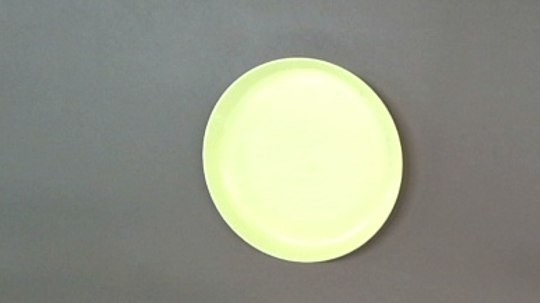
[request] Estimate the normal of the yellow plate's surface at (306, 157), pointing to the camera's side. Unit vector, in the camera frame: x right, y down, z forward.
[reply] [-0.31, 0.07, -0.95]
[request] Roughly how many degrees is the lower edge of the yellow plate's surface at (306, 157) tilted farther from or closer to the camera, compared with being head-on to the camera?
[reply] Farther from the camera by 4°.
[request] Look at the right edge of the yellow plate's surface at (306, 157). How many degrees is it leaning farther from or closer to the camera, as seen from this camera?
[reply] Closer to the camera by 15°.
